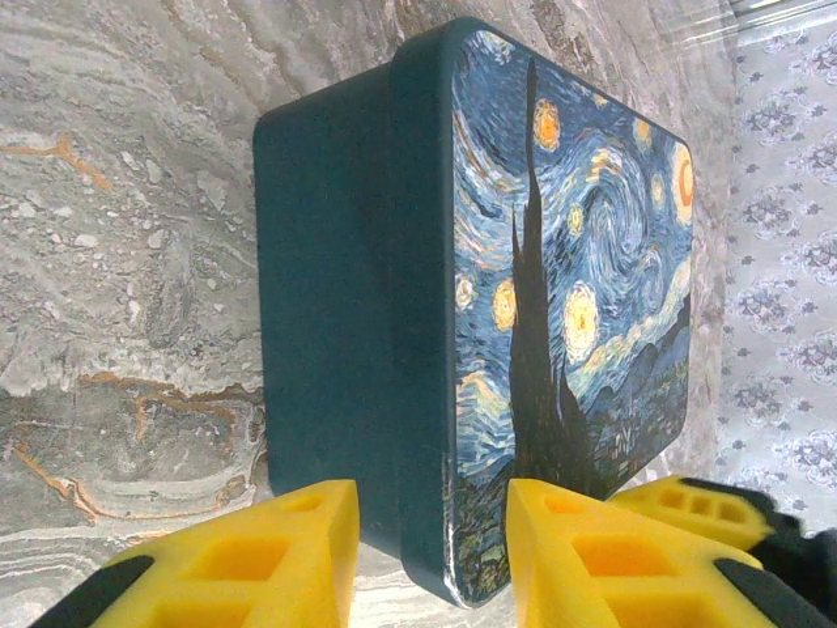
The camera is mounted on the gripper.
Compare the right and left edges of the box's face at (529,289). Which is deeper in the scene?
right

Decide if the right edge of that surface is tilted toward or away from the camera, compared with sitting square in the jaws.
away

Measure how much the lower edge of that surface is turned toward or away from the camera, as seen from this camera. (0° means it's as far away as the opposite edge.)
away by 3°

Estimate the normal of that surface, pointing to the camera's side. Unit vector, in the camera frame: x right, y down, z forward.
[0.74, 0.06, -0.67]

